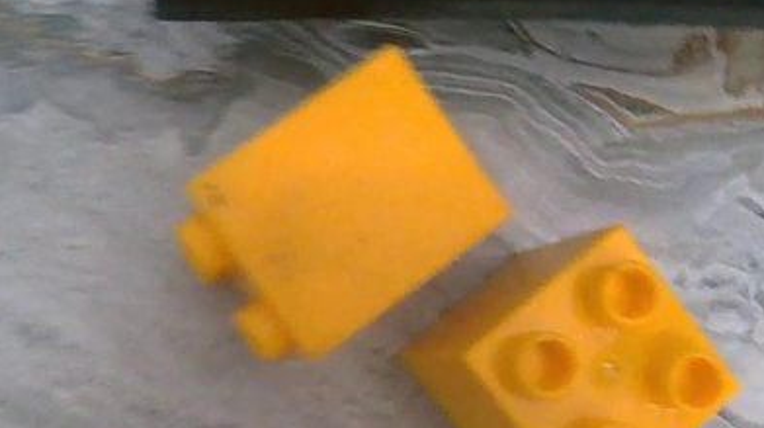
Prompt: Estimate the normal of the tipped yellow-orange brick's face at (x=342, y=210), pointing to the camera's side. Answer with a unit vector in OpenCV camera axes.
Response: (0.24, -0.17, -0.96)

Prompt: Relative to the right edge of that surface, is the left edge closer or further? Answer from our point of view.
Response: closer

